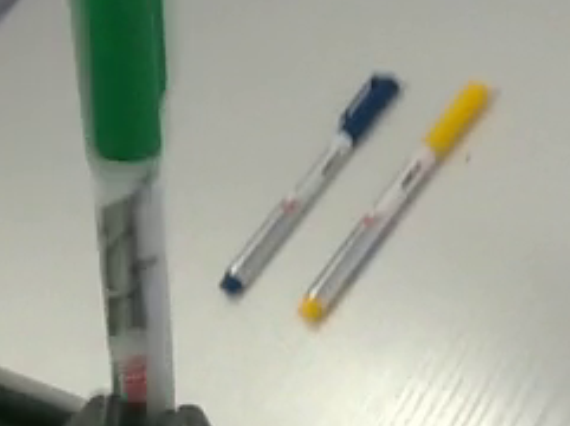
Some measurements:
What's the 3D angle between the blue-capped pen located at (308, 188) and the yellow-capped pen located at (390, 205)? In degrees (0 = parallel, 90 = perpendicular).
1 degree

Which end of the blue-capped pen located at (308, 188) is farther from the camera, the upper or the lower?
upper

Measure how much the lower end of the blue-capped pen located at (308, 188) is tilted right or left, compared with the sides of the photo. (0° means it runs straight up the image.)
38 degrees left

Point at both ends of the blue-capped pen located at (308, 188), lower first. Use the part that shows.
(227, 293) and (392, 77)

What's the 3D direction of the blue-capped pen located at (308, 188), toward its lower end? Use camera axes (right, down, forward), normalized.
(-0.58, 0.75, -0.32)

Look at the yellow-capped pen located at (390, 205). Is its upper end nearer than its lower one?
no

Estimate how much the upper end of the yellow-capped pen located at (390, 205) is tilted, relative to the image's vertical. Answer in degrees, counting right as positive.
38

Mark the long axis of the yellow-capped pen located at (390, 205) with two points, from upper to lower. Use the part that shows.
(483, 84) and (303, 319)

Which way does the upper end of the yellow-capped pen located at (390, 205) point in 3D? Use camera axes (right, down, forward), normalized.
(0.59, -0.74, 0.31)

